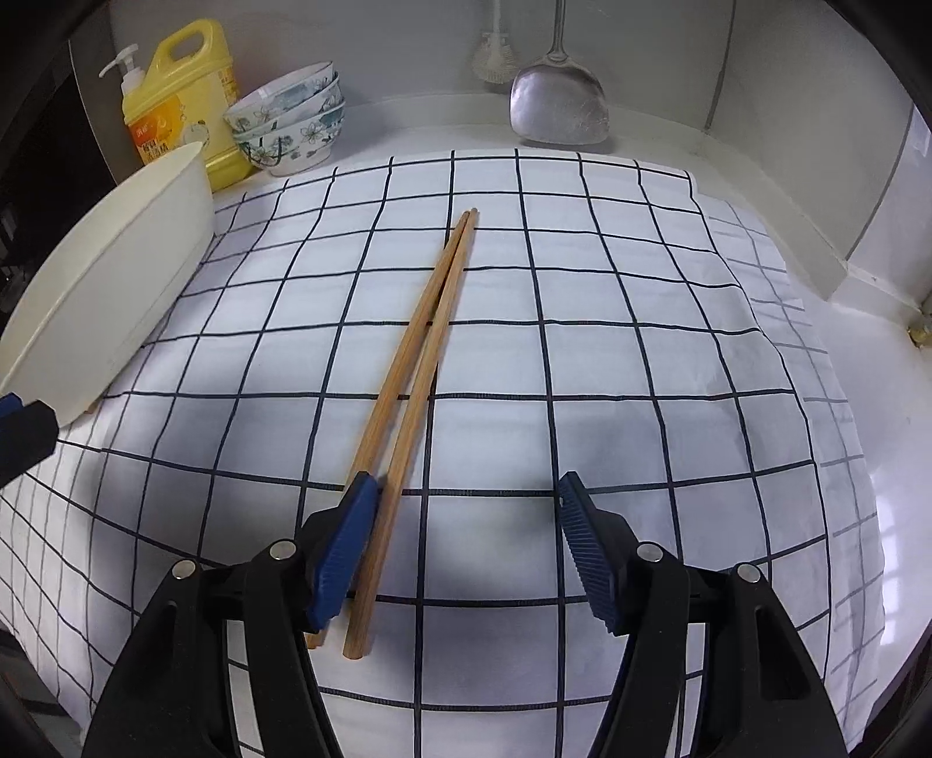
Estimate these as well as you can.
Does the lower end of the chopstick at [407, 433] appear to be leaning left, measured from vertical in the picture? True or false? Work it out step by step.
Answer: Ends: lower [352, 659]; upper [477, 209]
Result: true
